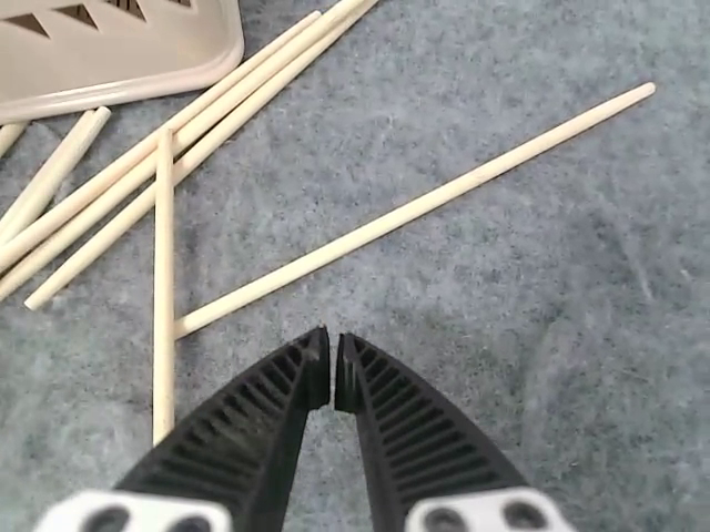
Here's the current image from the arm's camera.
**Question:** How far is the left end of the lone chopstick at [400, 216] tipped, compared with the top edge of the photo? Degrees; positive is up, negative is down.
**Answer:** -27

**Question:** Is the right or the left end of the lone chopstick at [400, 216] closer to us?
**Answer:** left

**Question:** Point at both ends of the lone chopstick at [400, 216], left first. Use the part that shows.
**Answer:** [173, 332] and [655, 86]

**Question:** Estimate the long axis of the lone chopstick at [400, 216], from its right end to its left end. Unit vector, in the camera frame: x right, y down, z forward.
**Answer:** [-0.88, 0.46, -0.14]

